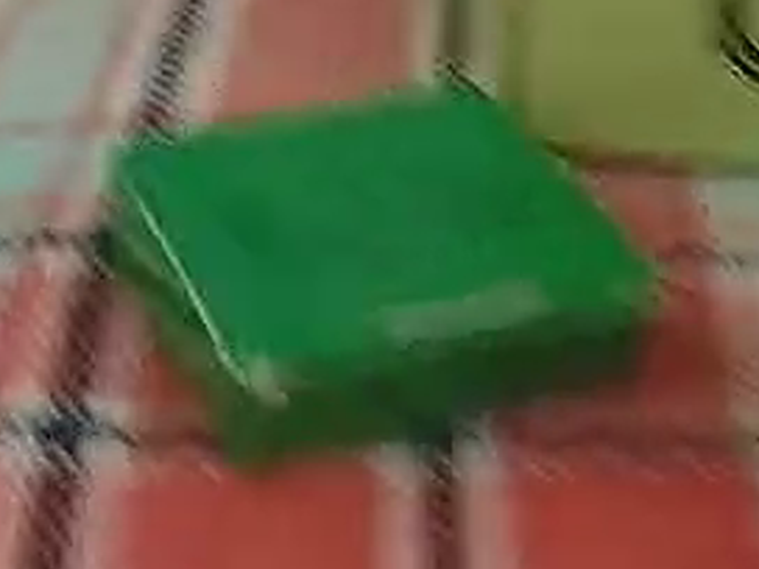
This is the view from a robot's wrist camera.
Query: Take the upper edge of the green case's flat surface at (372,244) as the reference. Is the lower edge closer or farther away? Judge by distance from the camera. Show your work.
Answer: Normal (right, down, forward): x=0.04, y=-0.81, z=-0.58
Result: Closer
